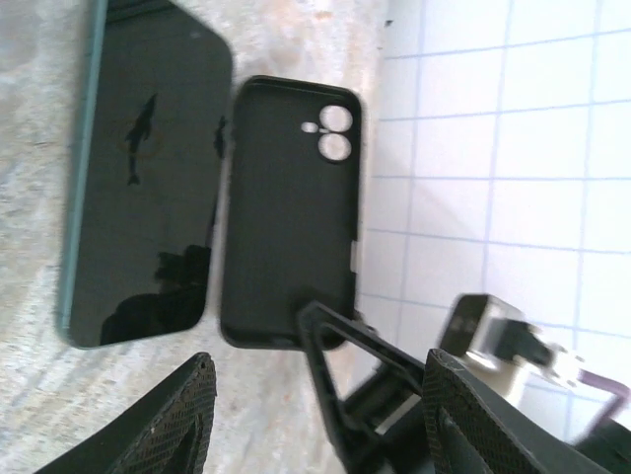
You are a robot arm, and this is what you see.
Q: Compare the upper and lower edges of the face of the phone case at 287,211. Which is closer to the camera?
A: the lower edge
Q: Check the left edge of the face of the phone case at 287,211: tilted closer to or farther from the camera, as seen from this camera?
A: closer to the camera
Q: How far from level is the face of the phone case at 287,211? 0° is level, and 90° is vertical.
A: 49°
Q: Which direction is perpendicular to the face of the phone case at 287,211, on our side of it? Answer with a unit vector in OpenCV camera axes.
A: (0.22, -0.11, -0.97)
